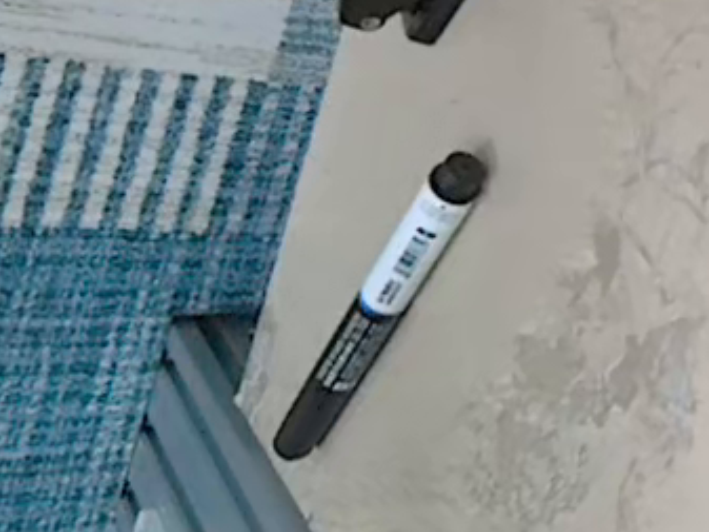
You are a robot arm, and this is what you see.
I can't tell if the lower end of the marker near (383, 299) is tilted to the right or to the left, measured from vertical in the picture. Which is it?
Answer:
To the left.
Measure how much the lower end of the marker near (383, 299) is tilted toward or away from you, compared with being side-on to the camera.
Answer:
Away from me by 47°.
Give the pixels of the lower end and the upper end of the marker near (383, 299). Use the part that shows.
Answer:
(284, 459) and (473, 152)
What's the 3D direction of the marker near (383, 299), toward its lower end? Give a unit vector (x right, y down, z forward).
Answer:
[-0.34, 0.61, 0.71]
